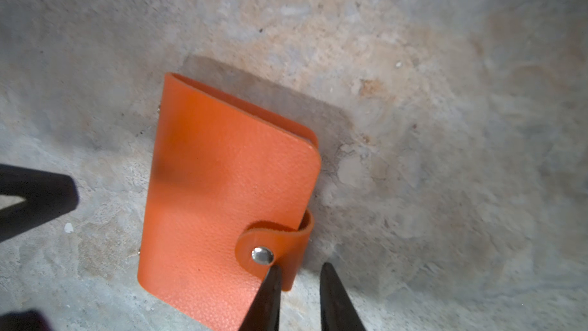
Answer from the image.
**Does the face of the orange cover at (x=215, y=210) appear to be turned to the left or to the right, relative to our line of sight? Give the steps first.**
Normal (right, down, forward): [-0.26, 0.29, -0.92]
Result: Left.

